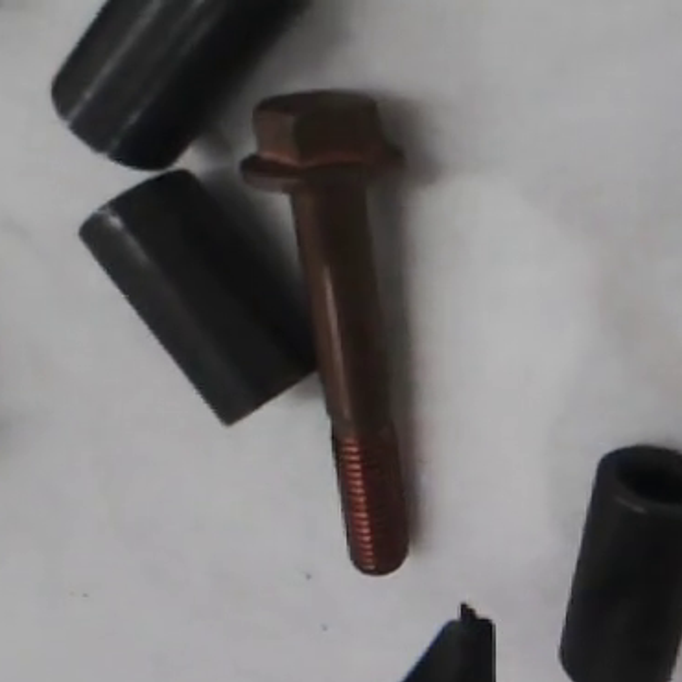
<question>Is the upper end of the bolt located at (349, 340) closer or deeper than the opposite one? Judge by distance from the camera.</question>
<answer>Closer.</answer>
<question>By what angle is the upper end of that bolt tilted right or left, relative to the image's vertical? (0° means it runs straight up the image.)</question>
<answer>Left by 9°.</answer>
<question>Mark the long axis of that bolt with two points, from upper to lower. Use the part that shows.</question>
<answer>(309, 91) and (386, 574)</answer>
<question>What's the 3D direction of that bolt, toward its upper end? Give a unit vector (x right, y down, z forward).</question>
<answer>x=-0.13, y=-0.92, z=-0.38</answer>
